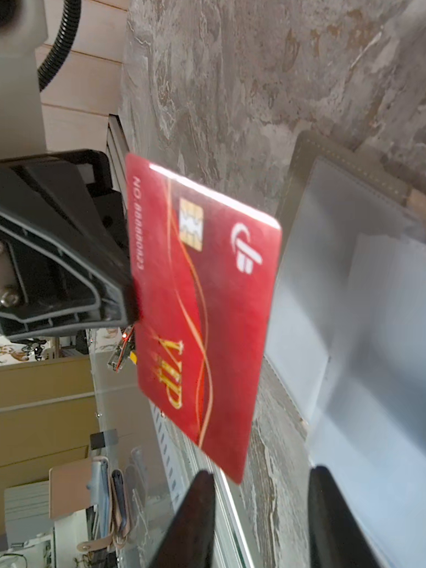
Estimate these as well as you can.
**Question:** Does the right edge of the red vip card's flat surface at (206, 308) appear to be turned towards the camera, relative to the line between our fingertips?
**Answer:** yes

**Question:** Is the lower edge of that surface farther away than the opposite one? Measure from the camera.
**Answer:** yes

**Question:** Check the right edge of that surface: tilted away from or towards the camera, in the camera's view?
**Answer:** towards

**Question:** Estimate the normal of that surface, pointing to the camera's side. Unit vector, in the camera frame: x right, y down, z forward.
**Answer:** [-0.70, 0.33, -0.63]

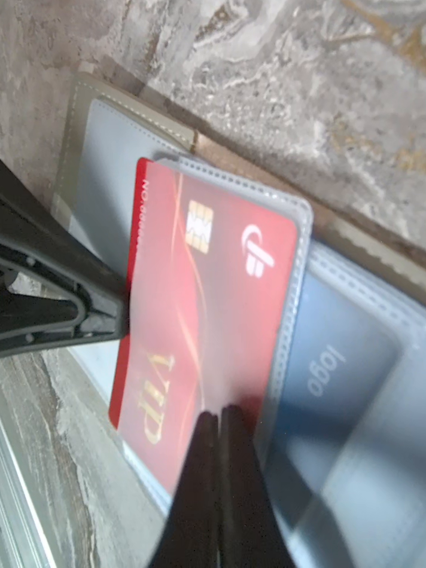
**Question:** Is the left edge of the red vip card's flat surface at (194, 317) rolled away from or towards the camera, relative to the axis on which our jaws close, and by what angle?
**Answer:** 42 deg away

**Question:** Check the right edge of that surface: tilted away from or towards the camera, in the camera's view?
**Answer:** towards

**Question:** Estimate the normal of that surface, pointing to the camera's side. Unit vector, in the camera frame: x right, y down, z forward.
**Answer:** [-0.67, 0.21, -0.71]

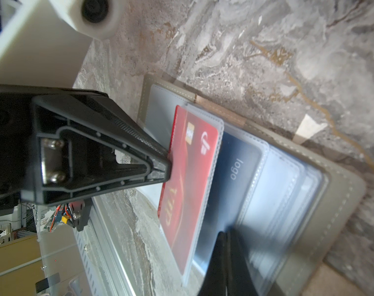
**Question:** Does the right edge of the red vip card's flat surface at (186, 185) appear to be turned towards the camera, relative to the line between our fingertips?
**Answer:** yes

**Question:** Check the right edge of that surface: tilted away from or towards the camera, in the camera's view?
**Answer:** towards

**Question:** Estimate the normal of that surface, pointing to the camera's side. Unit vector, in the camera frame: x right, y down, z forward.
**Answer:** [-0.88, -0.05, -0.48]

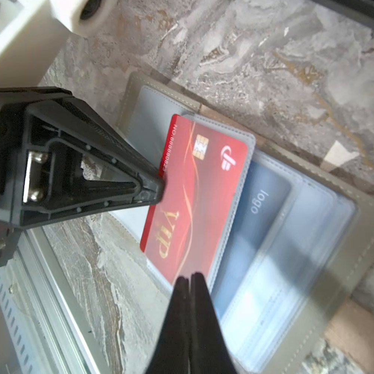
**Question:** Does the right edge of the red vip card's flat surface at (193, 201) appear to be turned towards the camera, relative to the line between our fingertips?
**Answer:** yes

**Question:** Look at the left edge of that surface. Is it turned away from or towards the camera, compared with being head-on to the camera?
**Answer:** away

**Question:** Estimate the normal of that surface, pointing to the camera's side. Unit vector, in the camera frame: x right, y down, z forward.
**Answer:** [-0.63, 0.10, -0.77]

